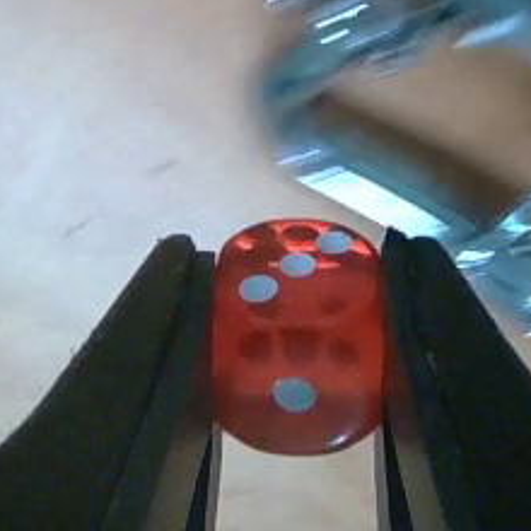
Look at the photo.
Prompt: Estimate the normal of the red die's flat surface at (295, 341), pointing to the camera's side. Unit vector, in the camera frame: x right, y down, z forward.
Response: [-0.02, -0.29, -0.96]

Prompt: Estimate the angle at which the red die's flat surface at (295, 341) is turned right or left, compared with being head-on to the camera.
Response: 0 degrees

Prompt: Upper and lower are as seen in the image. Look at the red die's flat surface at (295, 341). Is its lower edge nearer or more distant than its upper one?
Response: nearer

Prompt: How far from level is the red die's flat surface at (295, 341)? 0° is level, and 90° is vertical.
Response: 48 degrees

